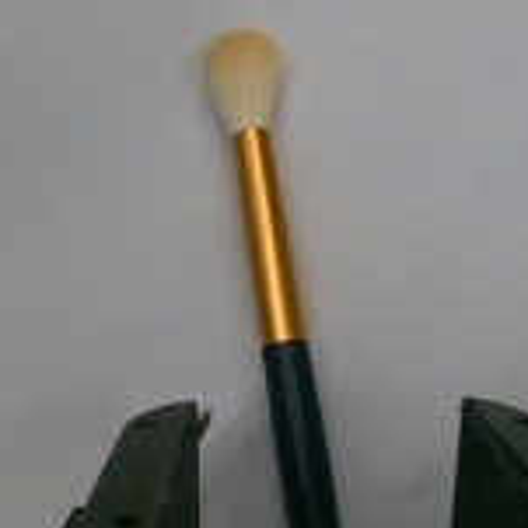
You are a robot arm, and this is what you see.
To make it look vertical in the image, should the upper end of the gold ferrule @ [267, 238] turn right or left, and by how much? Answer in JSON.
{"turn": "right", "degrees": 10}
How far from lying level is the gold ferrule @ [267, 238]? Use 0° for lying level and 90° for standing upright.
1 deg.
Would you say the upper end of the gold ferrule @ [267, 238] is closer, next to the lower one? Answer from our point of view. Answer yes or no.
No.
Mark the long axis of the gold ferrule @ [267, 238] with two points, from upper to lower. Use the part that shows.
[248, 130] and [284, 340]
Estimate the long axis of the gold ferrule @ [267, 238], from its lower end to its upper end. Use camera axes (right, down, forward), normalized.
(-0.17, -0.95, 0.27)
